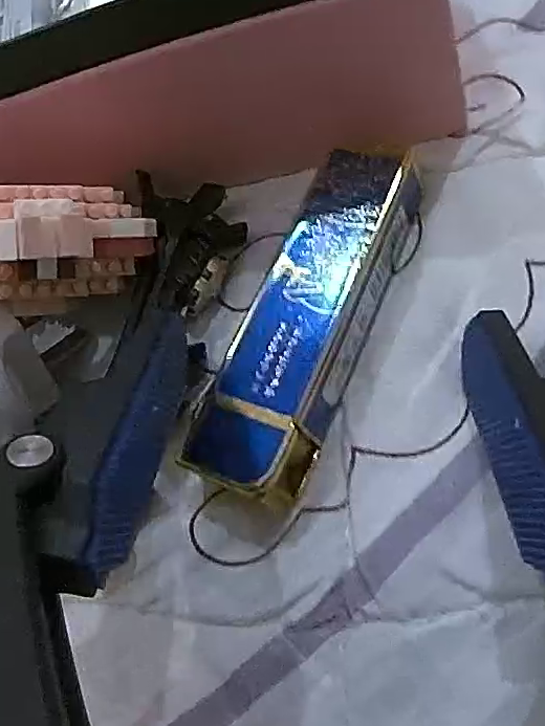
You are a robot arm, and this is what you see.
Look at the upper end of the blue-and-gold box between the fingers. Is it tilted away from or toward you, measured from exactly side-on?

Away from me.

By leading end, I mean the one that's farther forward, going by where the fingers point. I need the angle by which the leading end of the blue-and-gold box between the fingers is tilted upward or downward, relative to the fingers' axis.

40 degrees upward.

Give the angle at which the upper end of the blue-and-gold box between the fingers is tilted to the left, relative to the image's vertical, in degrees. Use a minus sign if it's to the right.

-24

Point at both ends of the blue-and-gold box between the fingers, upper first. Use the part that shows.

(384, 144) and (231, 490)

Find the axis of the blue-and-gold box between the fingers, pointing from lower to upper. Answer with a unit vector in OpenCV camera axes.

(0.40, -0.88, 0.25)

